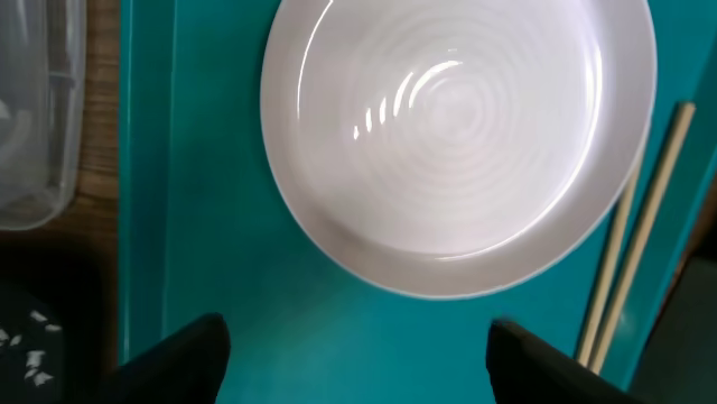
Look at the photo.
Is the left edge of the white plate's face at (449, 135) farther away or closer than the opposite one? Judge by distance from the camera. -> Closer.
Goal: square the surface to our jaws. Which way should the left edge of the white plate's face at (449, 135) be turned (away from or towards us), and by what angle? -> Turn it 8 degrees away from us.
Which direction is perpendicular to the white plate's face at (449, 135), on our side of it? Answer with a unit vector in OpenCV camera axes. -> [0.14, 0.22, -0.96]
